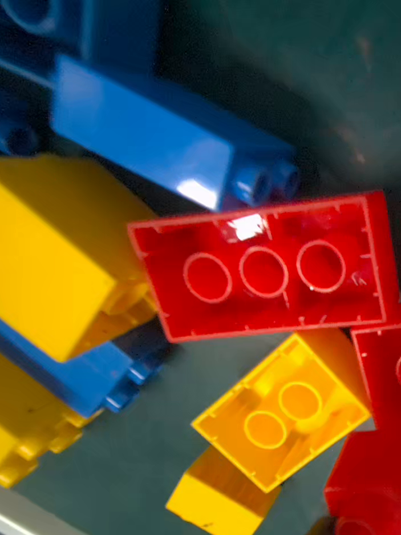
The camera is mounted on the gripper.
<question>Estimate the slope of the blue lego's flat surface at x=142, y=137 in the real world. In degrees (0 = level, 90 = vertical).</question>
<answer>1 degree</answer>
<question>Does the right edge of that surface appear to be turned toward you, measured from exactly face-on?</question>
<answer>Yes</answer>
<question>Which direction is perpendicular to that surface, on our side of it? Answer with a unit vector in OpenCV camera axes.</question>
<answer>x=-0.56, y=0.26, z=-0.79</answer>
